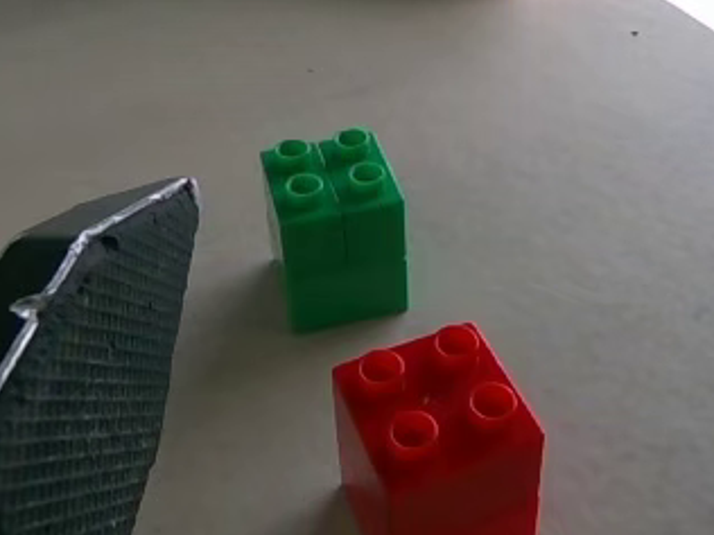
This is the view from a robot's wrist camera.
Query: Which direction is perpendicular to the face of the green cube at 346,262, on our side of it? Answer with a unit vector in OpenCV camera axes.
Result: [0.18, 0.65, -0.74]
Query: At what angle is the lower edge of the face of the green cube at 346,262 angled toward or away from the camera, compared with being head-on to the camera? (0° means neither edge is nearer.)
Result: Away by 41 deg
